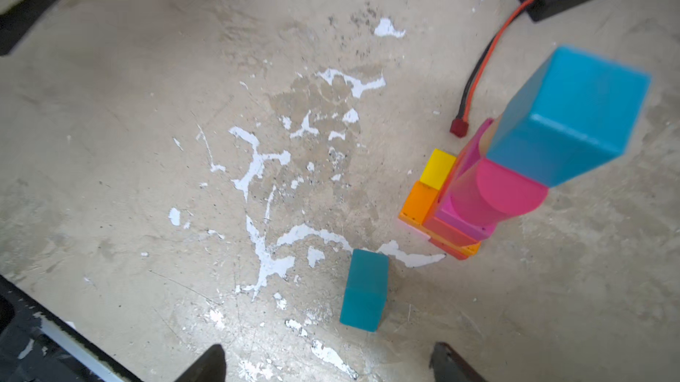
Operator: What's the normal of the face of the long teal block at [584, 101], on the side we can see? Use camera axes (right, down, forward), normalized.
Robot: (-0.08, -0.32, -0.94)
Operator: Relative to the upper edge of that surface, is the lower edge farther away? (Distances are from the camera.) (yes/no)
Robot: No
